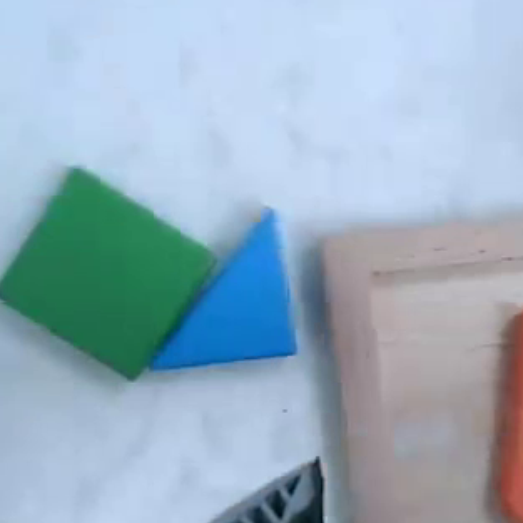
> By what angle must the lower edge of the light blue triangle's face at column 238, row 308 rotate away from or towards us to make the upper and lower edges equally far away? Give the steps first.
Normal (right, down, forward): x=0.03, y=-0.07, z=-1.00
Result: 0 degrees
